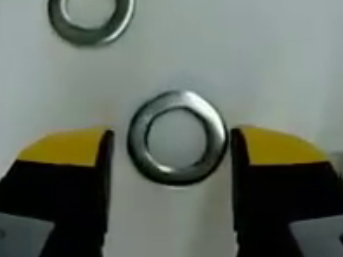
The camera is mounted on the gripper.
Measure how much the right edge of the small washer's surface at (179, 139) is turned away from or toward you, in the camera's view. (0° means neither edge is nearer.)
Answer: 0°.
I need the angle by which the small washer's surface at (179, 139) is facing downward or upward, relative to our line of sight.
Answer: 0°.
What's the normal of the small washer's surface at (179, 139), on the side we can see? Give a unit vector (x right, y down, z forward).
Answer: [-0.02, -0.04, -1.00]
